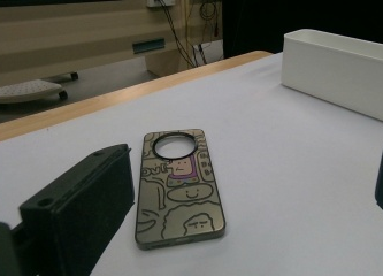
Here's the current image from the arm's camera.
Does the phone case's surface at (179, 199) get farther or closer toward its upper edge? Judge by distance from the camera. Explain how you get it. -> Normal (right, down, forward): [-0.06, -0.81, -0.59]
Result: Farther
